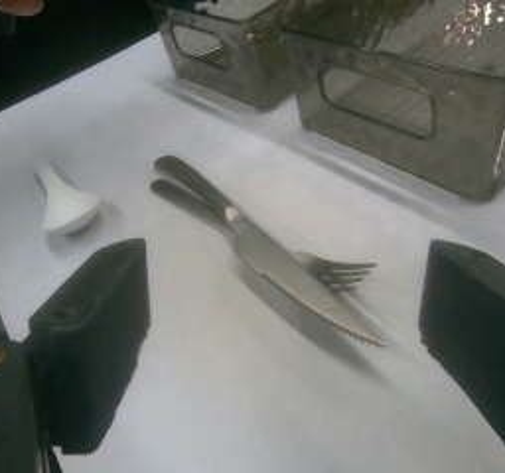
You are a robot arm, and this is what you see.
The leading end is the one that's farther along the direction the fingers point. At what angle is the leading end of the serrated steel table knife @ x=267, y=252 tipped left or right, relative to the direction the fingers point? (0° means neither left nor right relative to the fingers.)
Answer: Left by 29 degrees.
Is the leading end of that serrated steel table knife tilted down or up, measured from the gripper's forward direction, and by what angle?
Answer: Up by 16 degrees.
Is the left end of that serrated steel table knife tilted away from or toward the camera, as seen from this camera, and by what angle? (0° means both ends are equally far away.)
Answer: Away by 50 degrees.
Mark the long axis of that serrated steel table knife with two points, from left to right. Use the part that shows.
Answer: x=164, y=152 and x=373, y=356
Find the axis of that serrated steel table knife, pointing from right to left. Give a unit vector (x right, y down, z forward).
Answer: [-0.49, -0.48, 0.73]
